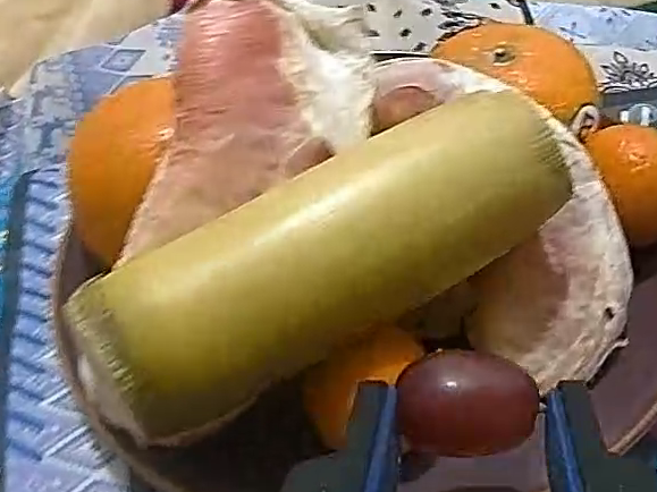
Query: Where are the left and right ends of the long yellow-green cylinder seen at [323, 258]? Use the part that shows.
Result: [92, 389] and [560, 129]
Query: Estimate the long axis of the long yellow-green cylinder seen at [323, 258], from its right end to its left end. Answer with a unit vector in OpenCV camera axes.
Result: x=-0.85, y=0.47, z=-0.22
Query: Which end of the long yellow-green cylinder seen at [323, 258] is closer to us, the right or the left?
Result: the left end
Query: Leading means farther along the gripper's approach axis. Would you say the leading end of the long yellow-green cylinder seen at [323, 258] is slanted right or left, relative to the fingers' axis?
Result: right
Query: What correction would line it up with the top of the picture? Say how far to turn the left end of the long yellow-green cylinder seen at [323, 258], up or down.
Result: turn it up by 29 degrees
